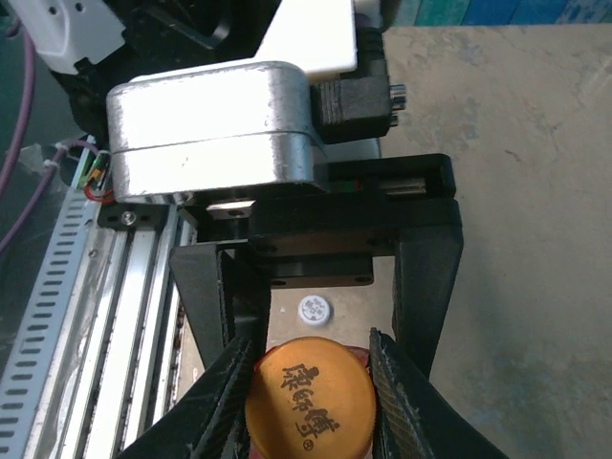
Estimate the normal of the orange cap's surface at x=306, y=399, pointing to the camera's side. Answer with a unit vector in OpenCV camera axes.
(-0.07, -0.35, -0.93)
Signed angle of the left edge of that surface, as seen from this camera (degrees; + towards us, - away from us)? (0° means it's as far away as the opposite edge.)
-4
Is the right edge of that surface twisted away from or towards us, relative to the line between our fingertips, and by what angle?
2° towards
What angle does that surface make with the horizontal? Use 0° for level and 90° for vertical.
9°
